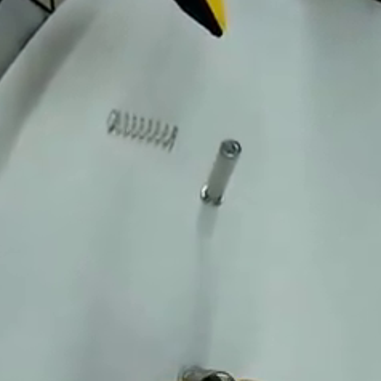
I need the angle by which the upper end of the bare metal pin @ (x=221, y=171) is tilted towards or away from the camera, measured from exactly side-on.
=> Towards the camera by 57°
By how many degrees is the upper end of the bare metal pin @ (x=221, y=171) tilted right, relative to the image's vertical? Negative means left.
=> 23
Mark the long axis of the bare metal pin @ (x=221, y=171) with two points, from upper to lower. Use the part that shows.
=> (x=234, y=140) and (x=208, y=203)
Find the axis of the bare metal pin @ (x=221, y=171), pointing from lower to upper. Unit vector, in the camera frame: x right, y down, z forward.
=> x=0.14, y=-0.47, z=-0.87
